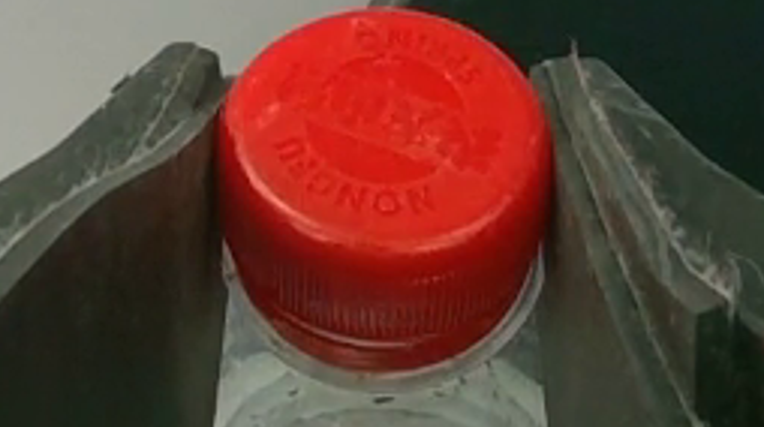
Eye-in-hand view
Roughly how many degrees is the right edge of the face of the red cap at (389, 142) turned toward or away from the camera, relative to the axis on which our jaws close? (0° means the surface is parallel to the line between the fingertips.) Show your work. Normal (right, down, forward): x=0.03, y=-0.51, z=-0.86
Line between the fingertips: x=1.00, y=0.00, z=-0.01
Result: 3 deg away.
